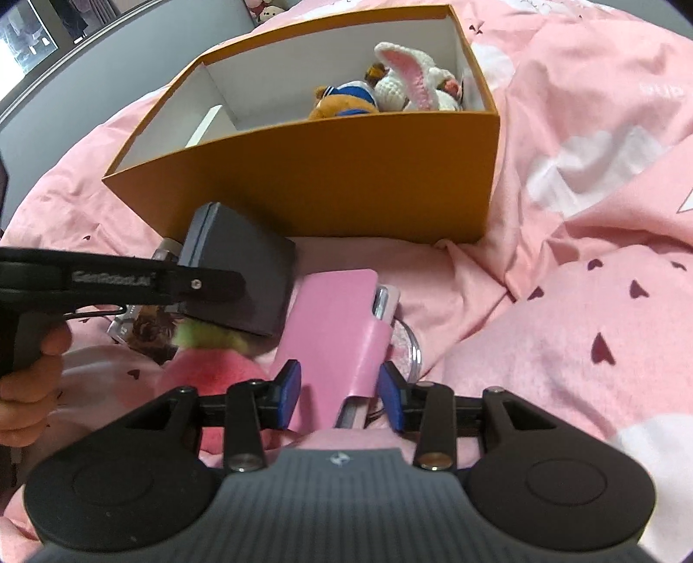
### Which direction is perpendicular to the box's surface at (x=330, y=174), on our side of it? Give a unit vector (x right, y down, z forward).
[-0.15, 0.89, -0.44]

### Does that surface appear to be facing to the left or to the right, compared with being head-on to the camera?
left

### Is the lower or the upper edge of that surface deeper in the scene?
lower

